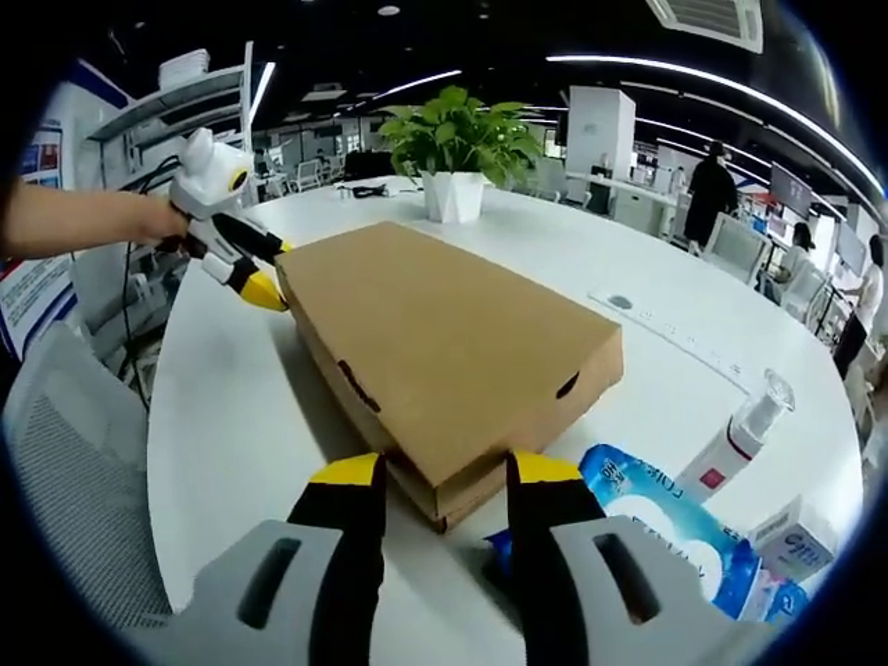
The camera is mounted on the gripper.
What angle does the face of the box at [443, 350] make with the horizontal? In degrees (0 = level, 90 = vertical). 2 deg
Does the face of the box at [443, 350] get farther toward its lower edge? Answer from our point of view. Nope
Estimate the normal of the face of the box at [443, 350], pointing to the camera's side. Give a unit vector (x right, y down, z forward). [-0.02, -0.78, -0.62]
